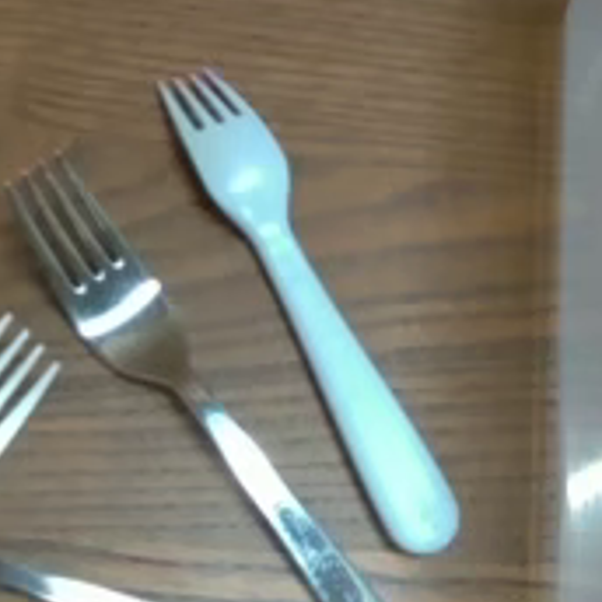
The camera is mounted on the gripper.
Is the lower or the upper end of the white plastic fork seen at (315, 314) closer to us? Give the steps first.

Ends: lower (436, 550); upper (187, 67)
Axis, upper to lower (right, down, forward): [0.45, 0.86, -0.25]
Result: lower

